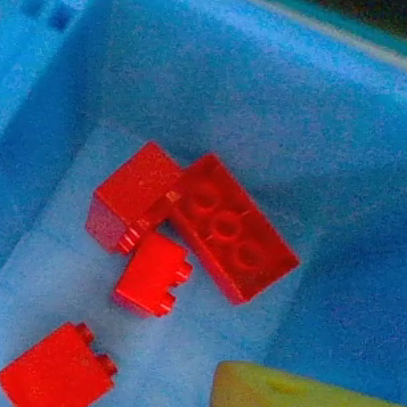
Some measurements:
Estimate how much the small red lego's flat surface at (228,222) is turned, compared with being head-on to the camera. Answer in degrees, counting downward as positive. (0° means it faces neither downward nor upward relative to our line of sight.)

-10

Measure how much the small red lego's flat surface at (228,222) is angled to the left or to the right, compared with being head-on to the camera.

To the right by 10°.

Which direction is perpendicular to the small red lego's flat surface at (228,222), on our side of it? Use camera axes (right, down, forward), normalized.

[0.12, -0.20, -0.97]

